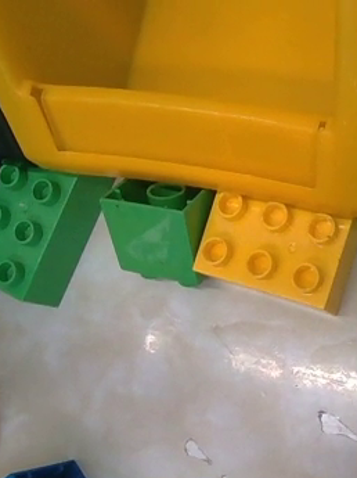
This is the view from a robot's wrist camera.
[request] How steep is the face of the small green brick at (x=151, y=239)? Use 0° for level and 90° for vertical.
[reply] 42 deg
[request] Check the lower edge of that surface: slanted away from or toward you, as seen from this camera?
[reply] Away
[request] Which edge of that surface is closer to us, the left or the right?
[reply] Right
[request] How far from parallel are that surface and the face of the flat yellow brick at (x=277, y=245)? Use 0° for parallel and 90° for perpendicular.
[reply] 43 deg
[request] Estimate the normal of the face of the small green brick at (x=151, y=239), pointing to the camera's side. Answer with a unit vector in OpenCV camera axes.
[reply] (-0.49, 0.50, -0.71)
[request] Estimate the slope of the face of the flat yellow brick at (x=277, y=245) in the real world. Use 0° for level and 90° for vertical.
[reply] 1 deg
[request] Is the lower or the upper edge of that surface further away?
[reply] Upper
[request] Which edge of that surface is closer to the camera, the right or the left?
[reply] Right
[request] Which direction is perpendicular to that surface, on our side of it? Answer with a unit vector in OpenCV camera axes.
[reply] (-0.46, -0.22, -0.86)
